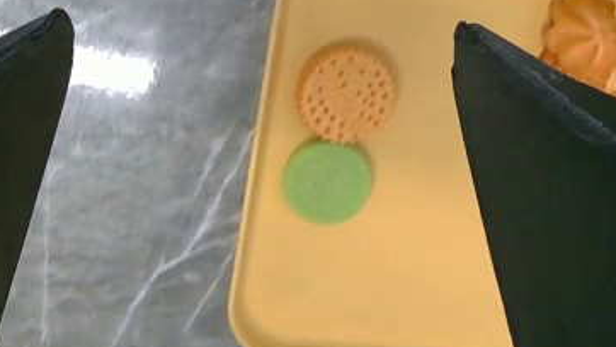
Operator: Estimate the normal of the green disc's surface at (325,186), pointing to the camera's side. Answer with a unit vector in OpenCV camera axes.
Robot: x=0.11, y=0.44, z=-0.89
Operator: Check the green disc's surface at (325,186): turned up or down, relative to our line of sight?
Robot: down
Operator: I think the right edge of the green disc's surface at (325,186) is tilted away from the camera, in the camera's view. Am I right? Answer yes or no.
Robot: yes
